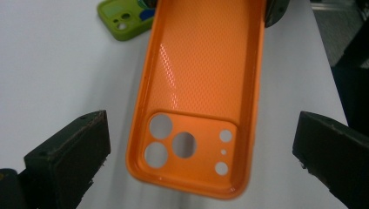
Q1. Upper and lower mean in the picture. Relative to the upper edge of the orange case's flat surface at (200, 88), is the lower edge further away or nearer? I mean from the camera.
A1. nearer

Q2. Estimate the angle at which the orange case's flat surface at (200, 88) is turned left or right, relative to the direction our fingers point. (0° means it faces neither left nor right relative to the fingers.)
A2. left by 7°

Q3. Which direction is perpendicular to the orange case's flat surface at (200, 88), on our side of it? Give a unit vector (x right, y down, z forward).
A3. [-0.10, -0.22, -0.97]

